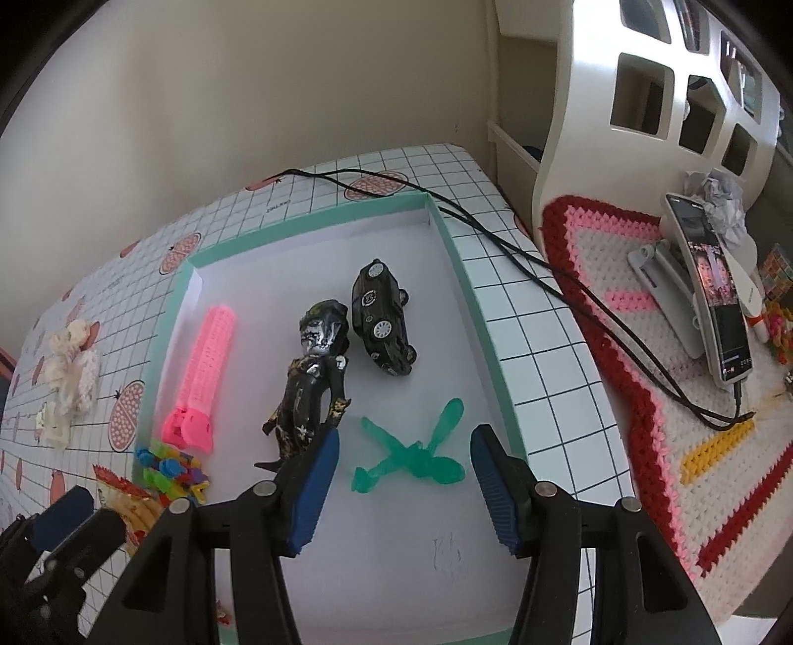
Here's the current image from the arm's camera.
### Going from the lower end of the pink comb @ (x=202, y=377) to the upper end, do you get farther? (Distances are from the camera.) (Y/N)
Y

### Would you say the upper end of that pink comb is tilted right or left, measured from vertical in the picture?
right

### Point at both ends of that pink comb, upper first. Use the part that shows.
(x=226, y=306) and (x=184, y=450)

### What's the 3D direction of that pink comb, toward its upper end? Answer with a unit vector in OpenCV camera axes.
(0.01, -0.80, 0.60)

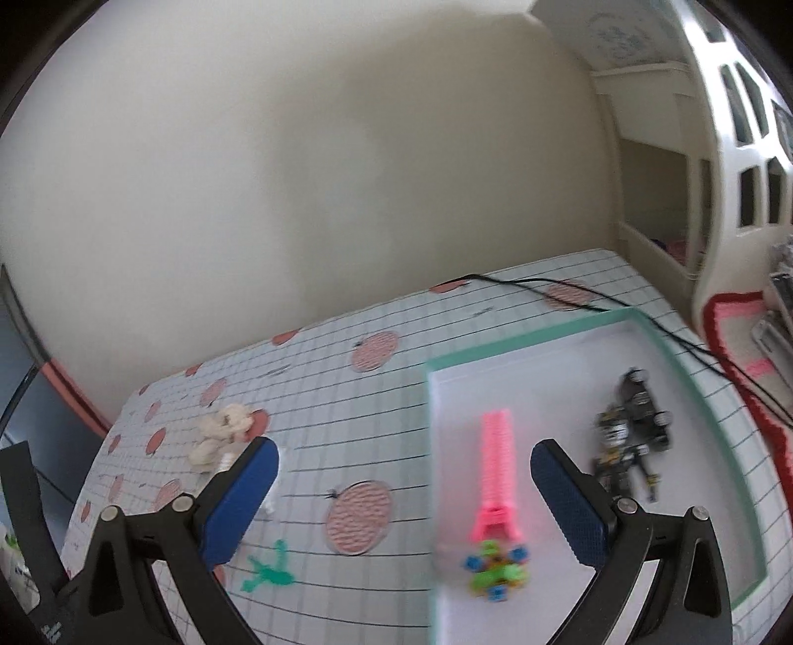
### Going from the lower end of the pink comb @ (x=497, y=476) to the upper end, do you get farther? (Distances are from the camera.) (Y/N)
Y

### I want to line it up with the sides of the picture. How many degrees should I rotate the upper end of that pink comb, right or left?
0°

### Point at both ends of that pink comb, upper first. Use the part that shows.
(x=496, y=409) and (x=495, y=542)

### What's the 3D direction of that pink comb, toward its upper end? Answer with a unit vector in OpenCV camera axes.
(0.18, -0.61, 0.78)

